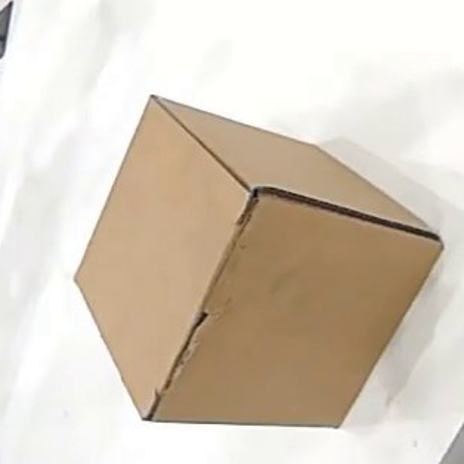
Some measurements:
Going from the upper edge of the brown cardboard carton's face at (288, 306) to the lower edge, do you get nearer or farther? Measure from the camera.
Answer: farther
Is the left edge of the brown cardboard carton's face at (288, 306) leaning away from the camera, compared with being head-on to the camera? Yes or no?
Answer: no
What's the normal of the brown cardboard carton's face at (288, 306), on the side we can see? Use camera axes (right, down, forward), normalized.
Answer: [0.42, 0.49, -0.76]
